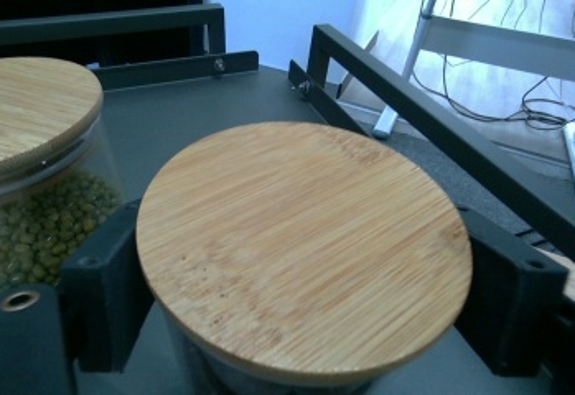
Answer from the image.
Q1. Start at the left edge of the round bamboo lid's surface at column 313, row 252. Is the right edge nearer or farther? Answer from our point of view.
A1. farther

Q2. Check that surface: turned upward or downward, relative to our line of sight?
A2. up

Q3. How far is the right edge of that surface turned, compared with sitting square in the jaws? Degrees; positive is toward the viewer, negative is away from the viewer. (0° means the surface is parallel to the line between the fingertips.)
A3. -1

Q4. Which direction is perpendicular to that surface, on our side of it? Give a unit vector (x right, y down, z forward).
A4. x=0.09, y=-0.71, z=-0.70

